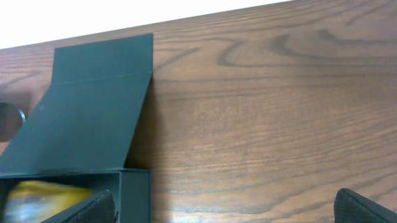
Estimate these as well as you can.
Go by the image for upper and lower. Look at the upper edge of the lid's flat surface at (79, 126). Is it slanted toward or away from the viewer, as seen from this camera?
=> Away from the viewer.
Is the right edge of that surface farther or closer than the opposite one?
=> Closer.
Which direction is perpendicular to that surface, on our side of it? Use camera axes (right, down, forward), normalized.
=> x=-0.23, y=-0.65, z=-0.72
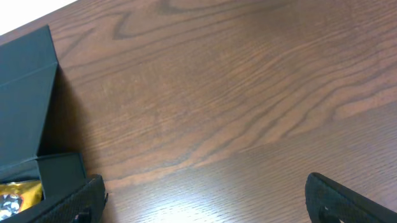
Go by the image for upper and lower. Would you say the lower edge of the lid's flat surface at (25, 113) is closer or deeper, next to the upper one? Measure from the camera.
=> Closer.
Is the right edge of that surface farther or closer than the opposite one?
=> Closer.
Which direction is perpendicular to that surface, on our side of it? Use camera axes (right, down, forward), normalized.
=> x=-0.28, y=-0.48, z=-0.83
